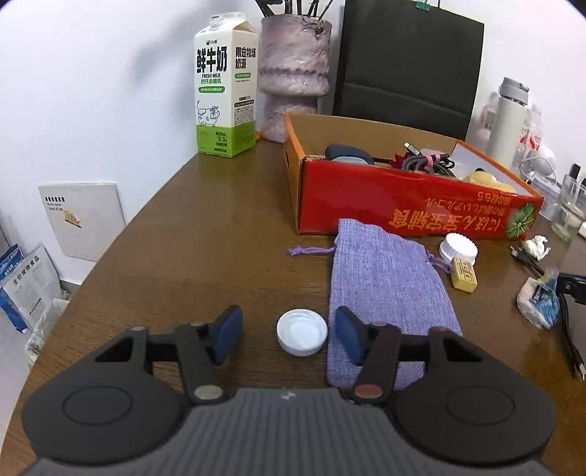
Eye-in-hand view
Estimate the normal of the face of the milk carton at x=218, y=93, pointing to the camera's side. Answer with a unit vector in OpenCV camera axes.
[-0.40, 0.51, -0.76]
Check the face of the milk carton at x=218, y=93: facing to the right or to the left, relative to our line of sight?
left
